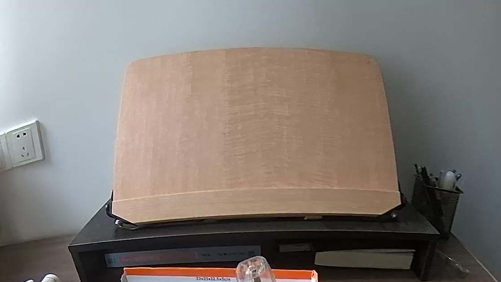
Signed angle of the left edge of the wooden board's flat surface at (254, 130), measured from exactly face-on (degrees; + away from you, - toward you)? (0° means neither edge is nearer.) 0
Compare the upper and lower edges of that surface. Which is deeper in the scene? upper
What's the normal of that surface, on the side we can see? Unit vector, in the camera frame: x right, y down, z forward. x=-0.01, y=-0.39, z=-0.92
